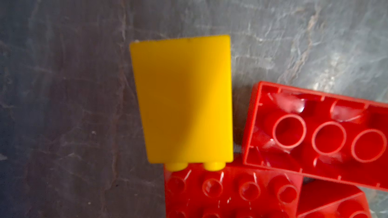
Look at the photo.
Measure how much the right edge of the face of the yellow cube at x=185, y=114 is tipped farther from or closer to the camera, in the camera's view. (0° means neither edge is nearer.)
closer to the camera by 15 degrees
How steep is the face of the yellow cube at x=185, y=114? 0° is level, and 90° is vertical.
1 degree
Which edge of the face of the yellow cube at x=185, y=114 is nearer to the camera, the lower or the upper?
the upper edge
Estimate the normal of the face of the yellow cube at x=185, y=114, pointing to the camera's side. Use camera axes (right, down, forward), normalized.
(-0.21, 0.10, -0.97)
